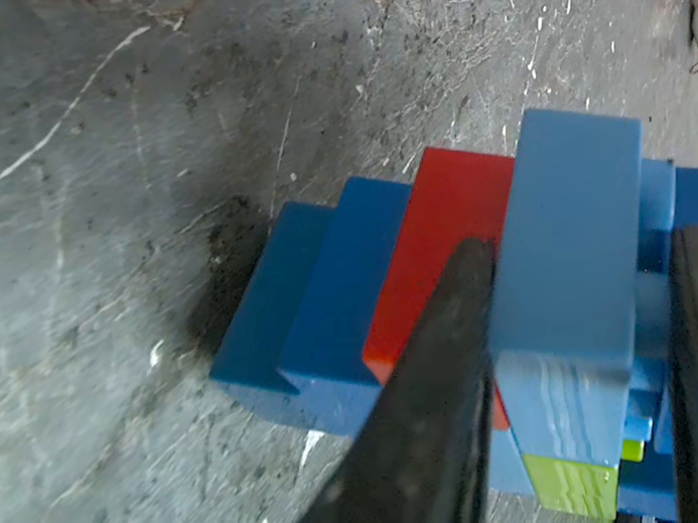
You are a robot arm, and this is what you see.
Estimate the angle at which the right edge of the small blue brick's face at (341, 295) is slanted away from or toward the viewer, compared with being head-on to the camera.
17° toward.
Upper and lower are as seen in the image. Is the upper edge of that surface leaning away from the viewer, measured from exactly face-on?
Yes.
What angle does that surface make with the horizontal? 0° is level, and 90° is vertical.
78°.
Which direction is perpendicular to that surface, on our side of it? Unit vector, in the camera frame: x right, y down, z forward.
[-0.27, -0.35, -0.90]
